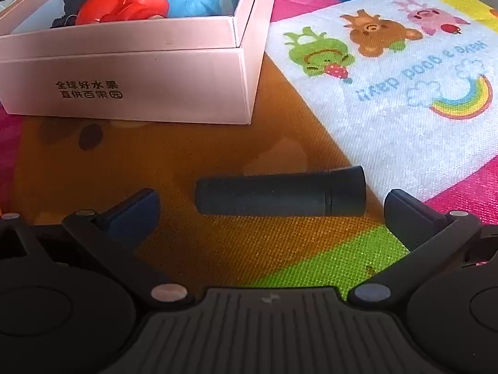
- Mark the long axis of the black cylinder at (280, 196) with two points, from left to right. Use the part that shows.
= (195, 198) and (365, 190)
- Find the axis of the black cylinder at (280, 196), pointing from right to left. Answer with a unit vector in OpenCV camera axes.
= [-0.96, 0.04, 0.28]
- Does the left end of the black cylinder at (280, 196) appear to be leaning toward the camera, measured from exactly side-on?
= nope
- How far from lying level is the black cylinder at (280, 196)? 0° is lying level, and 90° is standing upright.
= 9 degrees
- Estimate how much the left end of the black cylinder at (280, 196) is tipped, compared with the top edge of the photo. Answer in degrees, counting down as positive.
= 3
